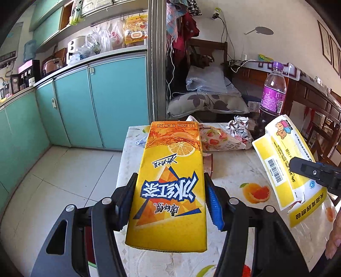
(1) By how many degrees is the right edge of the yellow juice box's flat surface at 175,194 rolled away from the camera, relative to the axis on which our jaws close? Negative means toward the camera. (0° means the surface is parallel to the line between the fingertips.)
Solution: -4
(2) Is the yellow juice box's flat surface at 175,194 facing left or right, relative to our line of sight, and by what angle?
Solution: 1° left
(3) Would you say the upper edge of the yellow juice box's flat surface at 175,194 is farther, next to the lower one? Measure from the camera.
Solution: yes
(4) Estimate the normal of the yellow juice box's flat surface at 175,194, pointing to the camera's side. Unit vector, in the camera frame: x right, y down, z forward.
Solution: (-0.05, -0.75, -0.66)
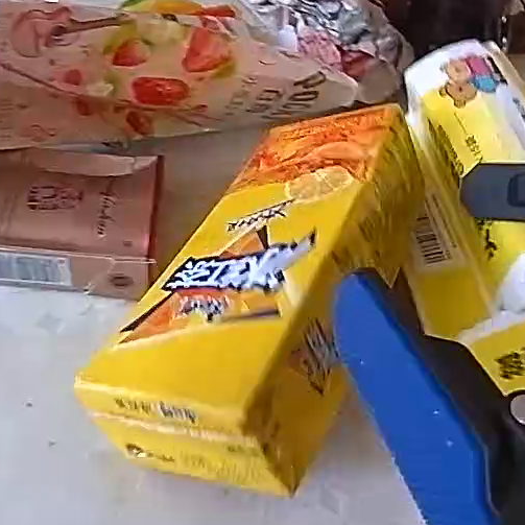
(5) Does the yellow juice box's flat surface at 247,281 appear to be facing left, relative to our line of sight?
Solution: yes
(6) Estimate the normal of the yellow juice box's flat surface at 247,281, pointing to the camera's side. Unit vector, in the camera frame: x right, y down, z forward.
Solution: (-0.25, -0.75, -0.62)
